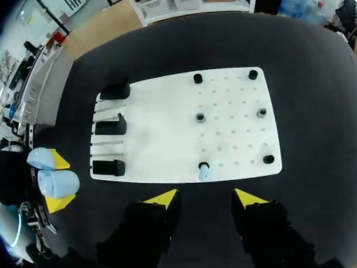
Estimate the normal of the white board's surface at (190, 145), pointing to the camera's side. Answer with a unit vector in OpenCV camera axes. (-0.27, -0.20, -0.94)
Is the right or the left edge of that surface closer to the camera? The right edge.
